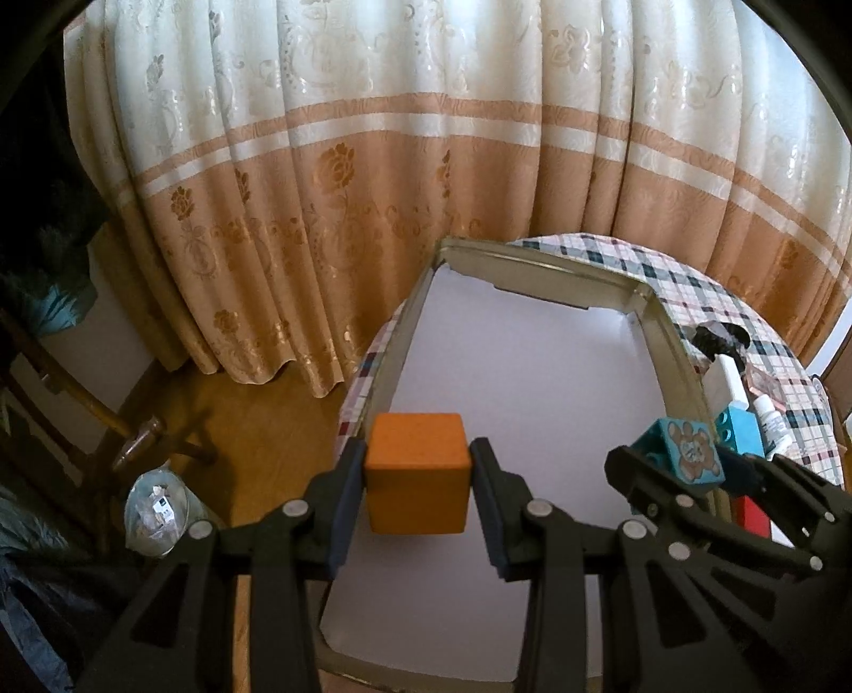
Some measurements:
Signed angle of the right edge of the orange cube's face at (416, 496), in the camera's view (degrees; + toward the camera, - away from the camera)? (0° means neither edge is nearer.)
4

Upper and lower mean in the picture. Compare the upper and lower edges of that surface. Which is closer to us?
upper

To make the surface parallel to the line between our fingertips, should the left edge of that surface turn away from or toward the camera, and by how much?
turn it 3° toward the camera

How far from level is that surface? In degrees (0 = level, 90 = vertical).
65°

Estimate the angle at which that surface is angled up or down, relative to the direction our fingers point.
8° down

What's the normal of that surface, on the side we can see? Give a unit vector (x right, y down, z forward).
[-0.01, 0.34, -0.94]

